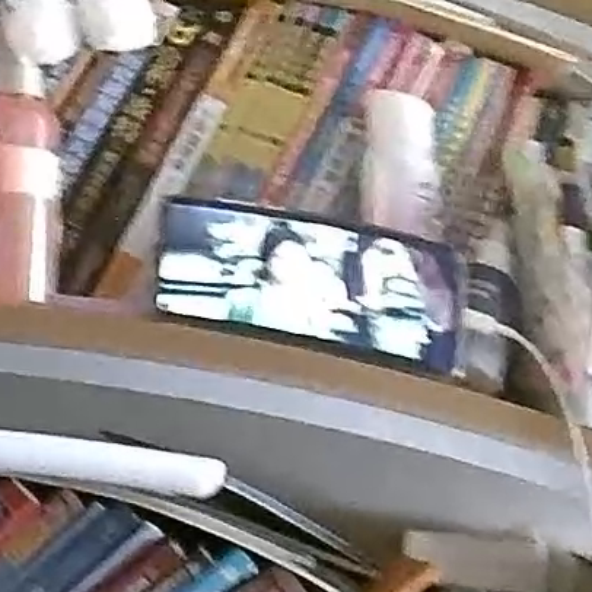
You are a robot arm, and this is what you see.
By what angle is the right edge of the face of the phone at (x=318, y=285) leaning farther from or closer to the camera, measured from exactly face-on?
3 deg farther from the camera
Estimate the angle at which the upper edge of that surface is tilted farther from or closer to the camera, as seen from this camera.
22 deg farther from the camera
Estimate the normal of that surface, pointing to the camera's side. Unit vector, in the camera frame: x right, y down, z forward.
[0.03, -0.36, -0.93]
